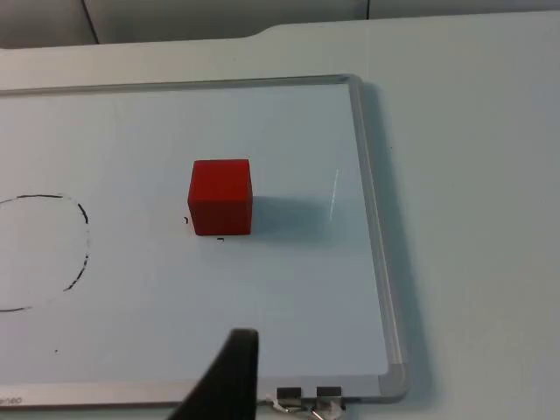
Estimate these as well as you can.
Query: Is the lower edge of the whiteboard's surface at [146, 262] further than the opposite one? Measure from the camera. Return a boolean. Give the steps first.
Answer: Normal (right, down, forward): x=-0.05, y=-0.67, z=-0.74
Result: false
